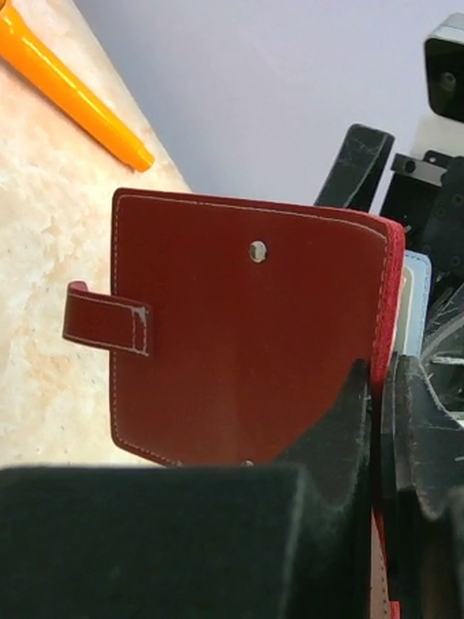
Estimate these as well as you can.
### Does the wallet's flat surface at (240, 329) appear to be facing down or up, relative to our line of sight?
Down.

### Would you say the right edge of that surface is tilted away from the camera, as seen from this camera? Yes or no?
No.

